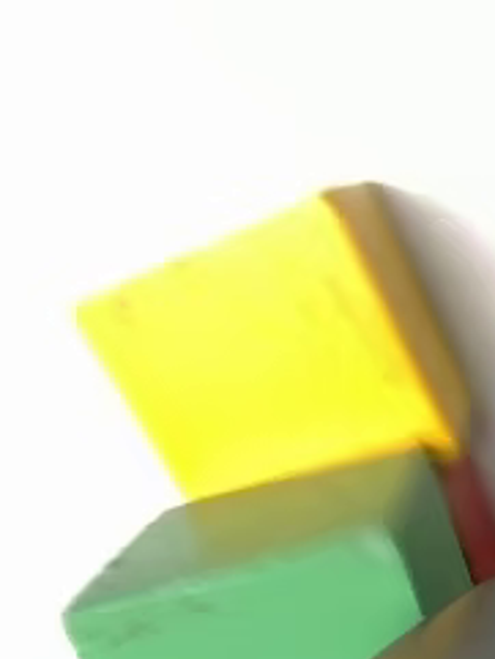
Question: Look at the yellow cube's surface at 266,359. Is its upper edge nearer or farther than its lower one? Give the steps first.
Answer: Normal (right, down, forward): (-0.24, 0.21, -0.95)
Result: nearer

